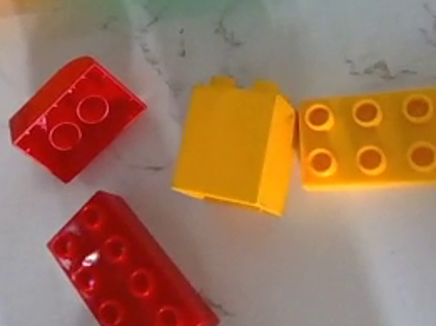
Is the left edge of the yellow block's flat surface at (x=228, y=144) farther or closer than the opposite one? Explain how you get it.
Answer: Normal (right, down, forward): x=-0.34, y=-0.18, z=-0.92
Result: Farther
